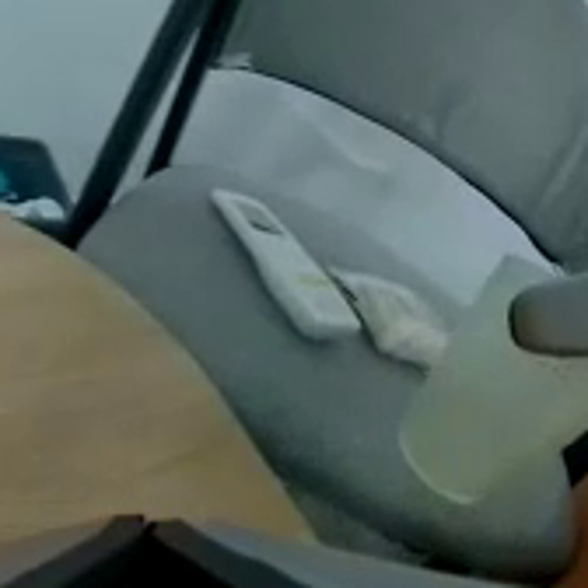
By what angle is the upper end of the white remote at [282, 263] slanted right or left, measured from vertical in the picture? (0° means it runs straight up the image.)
Left by 38 deg.
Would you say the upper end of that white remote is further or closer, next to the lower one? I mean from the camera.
Further.
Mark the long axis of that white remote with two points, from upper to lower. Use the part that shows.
[221, 185] and [344, 342]
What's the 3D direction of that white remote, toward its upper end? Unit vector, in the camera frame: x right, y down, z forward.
x=-0.49, y=-0.66, z=0.57
